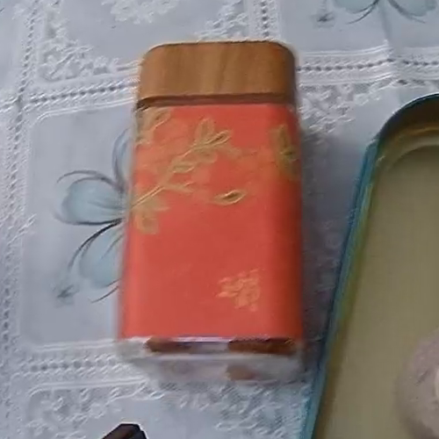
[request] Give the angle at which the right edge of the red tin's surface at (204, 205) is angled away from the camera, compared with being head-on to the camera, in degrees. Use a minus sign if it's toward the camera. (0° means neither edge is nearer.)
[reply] -9
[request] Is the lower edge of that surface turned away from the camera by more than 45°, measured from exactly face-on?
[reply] No
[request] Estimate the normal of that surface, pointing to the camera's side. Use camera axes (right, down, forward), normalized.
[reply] (-0.12, -0.38, -0.92)
